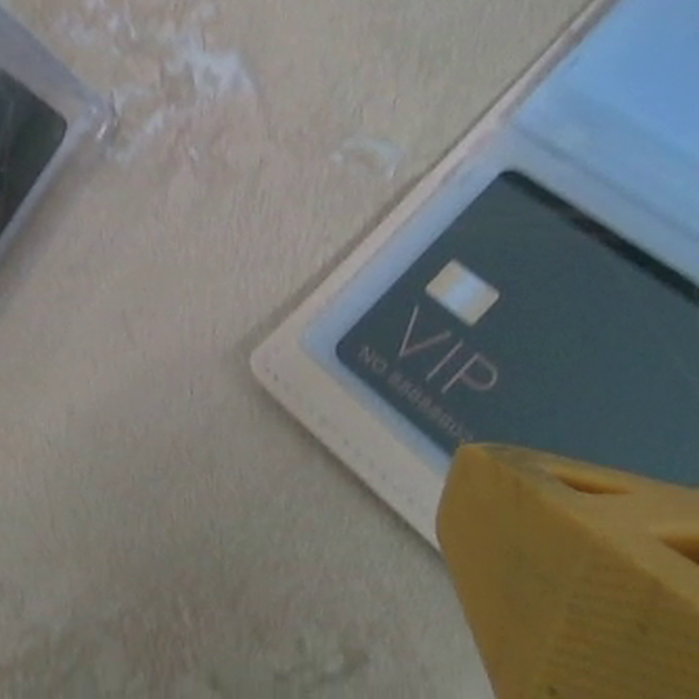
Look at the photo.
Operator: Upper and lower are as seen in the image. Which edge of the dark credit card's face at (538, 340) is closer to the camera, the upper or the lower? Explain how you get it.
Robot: Normal (right, down, forward): (-0.06, -0.17, -0.98)
Result: lower
